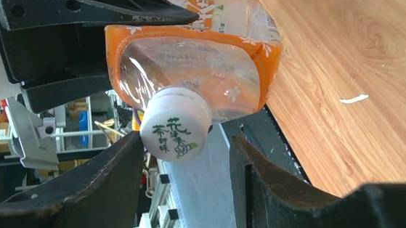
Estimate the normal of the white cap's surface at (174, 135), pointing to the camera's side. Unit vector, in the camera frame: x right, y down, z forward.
[-0.09, 0.45, -0.89]
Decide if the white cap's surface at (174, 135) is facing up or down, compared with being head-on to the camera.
Down.
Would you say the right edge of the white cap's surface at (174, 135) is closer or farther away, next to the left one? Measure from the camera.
Closer.
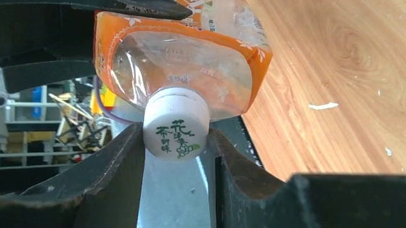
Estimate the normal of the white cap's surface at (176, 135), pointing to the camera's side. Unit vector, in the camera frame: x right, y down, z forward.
[0.09, 0.43, -0.90]
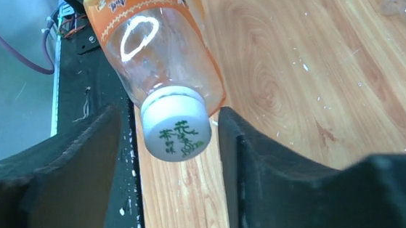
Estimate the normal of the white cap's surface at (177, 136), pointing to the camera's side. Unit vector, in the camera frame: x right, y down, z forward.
[0.18, 0.58, -0.80]
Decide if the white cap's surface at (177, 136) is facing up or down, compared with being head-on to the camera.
Down.
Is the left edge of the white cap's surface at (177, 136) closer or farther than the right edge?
Closer.
